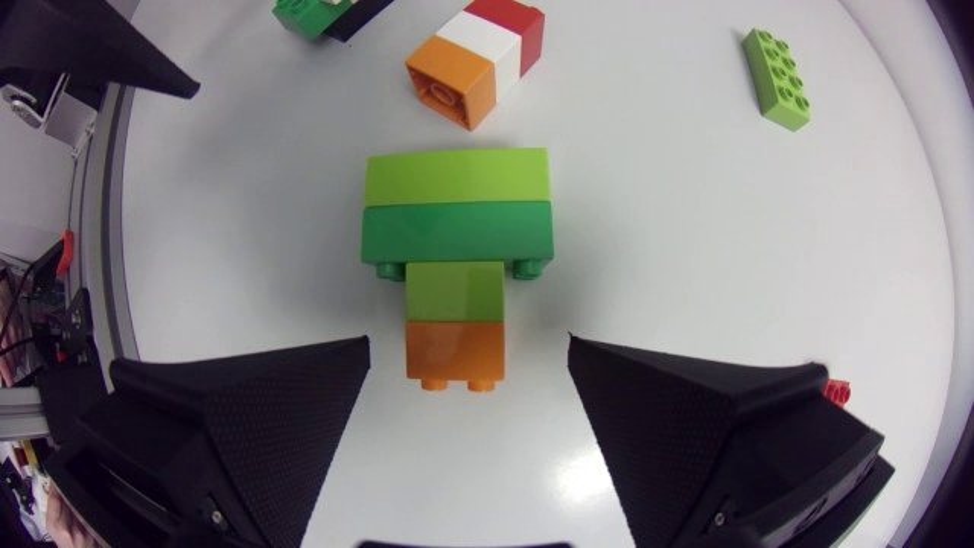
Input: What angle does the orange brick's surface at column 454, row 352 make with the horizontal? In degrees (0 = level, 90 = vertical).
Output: 2°.
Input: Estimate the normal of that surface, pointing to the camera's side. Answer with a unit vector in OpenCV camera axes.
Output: x=-0.03, y=-0.05, z=-1.00
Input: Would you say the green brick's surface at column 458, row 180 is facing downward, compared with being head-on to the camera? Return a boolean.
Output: False
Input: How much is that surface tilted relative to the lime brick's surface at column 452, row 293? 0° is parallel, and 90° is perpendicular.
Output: 0°.
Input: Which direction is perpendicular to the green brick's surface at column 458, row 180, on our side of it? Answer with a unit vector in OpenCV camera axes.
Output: x=-0.04, y=-0.08, z=-1.00
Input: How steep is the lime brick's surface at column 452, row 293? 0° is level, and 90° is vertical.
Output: 1°.
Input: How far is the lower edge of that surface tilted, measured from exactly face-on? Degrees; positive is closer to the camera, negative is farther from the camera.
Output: 1
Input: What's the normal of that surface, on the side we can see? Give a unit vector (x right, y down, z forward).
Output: x=-0.03, y=-0.08, z=-1.00
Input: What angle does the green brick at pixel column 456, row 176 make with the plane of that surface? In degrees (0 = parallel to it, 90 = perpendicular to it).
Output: 0°.
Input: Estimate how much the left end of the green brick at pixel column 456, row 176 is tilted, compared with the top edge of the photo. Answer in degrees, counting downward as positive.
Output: 2
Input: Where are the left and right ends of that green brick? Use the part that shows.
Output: column 364, row 181 and column 548, row 175
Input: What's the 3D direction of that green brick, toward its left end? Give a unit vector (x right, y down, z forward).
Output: x=-1.00, y=0.01, z=0.04
